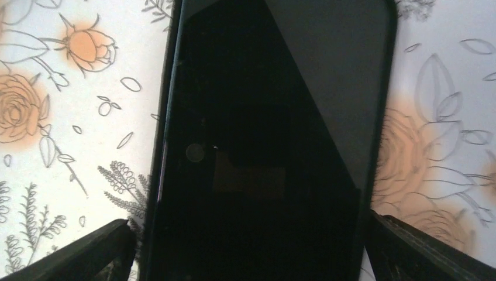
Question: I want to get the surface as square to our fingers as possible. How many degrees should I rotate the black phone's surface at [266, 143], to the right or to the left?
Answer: Turn it left by 3°.

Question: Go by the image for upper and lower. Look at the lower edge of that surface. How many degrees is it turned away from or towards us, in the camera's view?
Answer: Away by 2°.

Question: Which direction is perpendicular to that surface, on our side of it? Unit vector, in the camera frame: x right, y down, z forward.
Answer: x=0.00, y=0.03, z=-1.00

